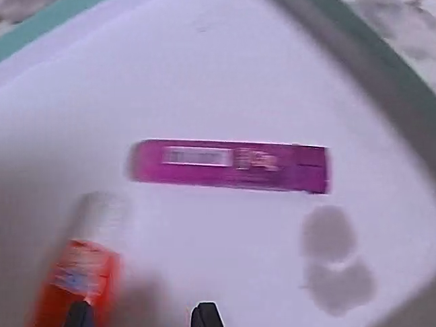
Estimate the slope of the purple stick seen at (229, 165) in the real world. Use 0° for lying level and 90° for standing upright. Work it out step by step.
Ends: right (330, 170); left (128, 161)
Axis, left to right (right, down, forward): (0.99, 0.04, -0.12)
Up: (-0.08, -0.43, -0.90)
Result: 0°
